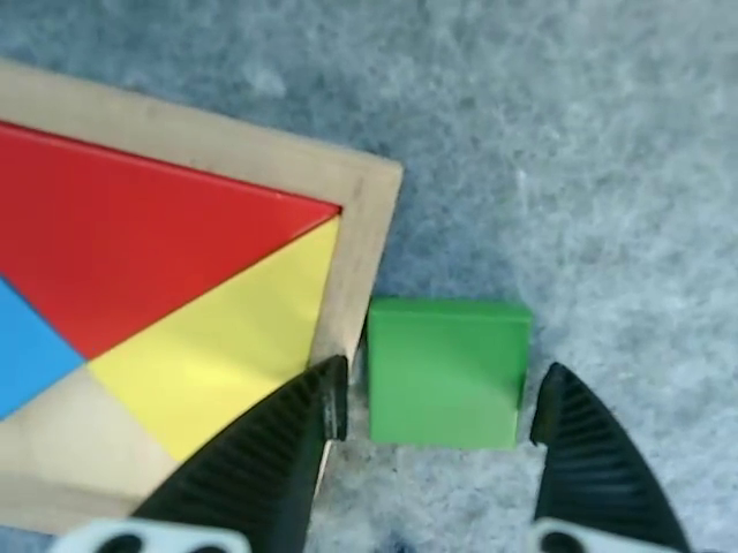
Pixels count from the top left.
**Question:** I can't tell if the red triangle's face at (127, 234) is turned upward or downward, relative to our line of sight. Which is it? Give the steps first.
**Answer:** Normal (right, down, forward): (-0.04, 0.40, -0.92)
Result: down

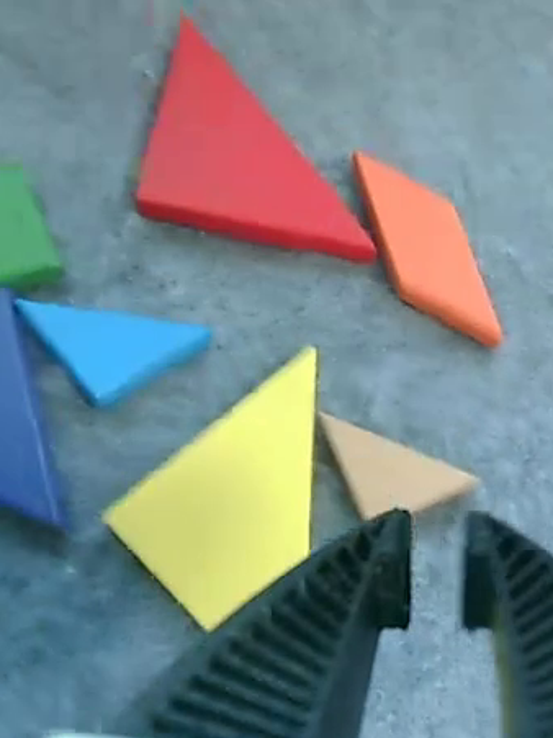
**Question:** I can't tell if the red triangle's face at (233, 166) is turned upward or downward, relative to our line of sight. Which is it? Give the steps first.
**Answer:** Normal (right, down, forward): (0.02, -0.35, -0.94)
Result: up

